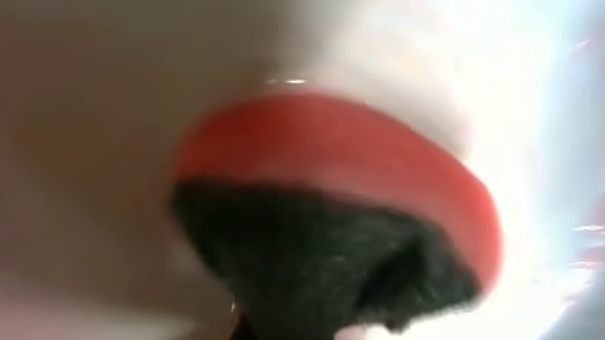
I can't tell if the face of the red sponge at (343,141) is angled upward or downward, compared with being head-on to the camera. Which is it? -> Down
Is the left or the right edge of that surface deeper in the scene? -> Right
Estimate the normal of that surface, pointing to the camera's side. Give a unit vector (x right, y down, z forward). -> [0.21, 0.48, -0.85]
